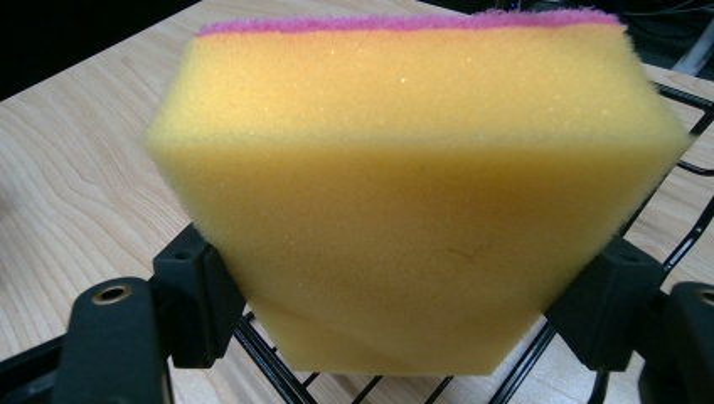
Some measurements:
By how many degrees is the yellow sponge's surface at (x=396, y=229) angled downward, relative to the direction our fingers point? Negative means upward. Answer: 33
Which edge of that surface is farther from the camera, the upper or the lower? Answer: Lower
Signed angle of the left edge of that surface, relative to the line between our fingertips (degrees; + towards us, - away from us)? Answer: -4
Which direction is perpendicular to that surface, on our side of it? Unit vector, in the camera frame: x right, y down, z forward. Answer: (-0.07, 0.77, -0.63)
